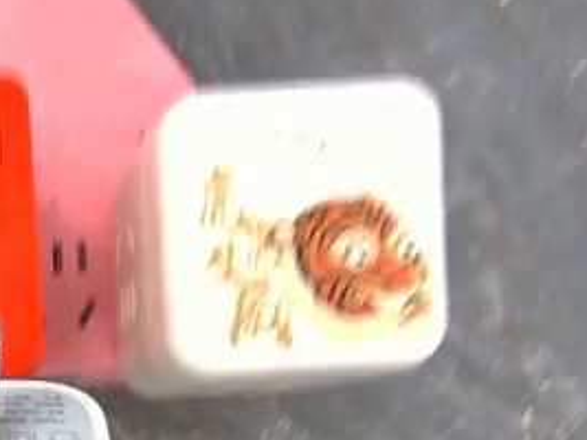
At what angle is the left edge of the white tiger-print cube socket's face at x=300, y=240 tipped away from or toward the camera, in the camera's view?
Toward the camera by 23°.

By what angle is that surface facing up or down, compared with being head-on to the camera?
Up by 15°.

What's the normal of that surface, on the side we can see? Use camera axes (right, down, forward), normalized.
(0.37, -0.26, -0.89)

